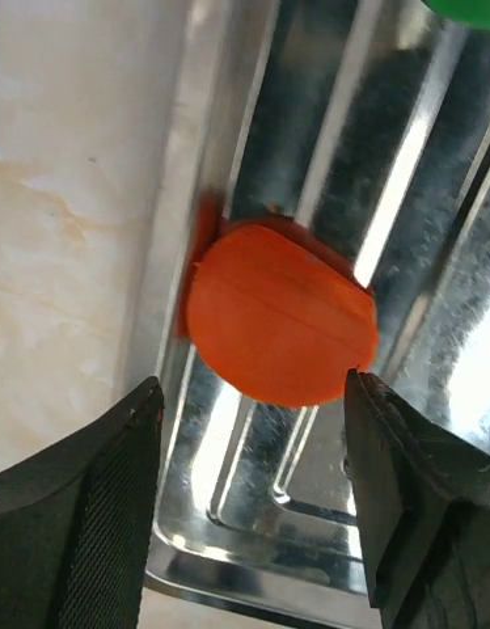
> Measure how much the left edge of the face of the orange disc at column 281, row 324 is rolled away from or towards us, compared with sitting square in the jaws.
Away from us by 5 degrees
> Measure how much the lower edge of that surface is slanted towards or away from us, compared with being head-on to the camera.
Away from us by 30 degrees
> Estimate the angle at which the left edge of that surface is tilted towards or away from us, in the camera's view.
Away from us by 4 degrees
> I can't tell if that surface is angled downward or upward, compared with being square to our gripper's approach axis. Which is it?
Upward
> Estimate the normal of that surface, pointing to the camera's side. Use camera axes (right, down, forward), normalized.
x=-0.12, y=0.49, z=-0.87
